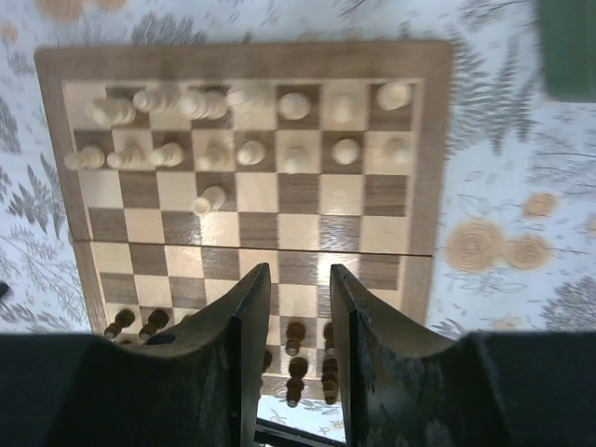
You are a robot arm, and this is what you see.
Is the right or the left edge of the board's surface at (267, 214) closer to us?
right
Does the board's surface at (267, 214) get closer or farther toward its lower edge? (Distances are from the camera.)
farther
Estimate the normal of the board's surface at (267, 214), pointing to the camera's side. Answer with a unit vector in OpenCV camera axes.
(-0.12, 0.30, -0.95)
